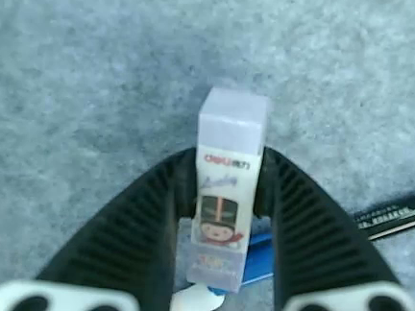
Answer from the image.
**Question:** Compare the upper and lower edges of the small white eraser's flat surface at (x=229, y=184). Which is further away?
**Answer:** lower

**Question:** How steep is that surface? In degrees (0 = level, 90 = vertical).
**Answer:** 9 degrees

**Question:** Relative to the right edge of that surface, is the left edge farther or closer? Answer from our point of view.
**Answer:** farther

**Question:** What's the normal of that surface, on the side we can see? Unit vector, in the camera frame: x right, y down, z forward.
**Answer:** [-0.26, 0.55, -0.80]

